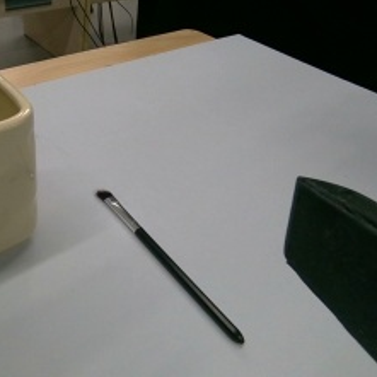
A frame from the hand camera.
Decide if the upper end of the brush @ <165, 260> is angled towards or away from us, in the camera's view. away from us
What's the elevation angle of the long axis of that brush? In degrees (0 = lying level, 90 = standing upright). 1 deg
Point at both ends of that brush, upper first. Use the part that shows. <99, 189> and <243, 343>
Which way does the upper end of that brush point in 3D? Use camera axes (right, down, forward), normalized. (-0.67, -0.59, 0.45)
